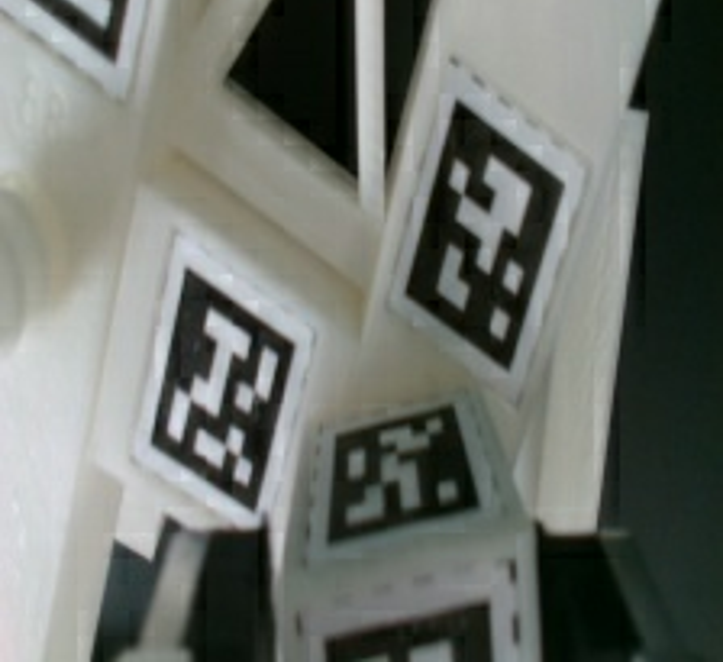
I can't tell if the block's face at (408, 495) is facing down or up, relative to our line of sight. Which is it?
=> up
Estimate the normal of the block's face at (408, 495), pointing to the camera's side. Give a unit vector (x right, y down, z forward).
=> (-0.15, -0.95, -0.26)
